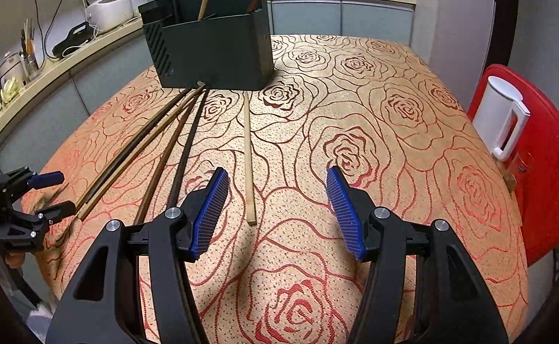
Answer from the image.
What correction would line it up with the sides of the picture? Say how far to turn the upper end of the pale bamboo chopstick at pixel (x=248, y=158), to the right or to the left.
turn it right by 2°
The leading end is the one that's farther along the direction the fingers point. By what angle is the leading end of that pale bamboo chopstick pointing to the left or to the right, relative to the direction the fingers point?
left by 8°
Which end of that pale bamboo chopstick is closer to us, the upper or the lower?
lower
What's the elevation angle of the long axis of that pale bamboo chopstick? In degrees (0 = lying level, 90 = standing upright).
0°
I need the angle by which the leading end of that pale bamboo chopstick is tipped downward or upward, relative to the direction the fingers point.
up by 21°
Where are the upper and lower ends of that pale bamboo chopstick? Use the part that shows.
(x=246, y=91) and (x=251, y=225)
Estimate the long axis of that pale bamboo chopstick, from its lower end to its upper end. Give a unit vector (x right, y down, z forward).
x=-0.13, y=-0.76, z=0.63
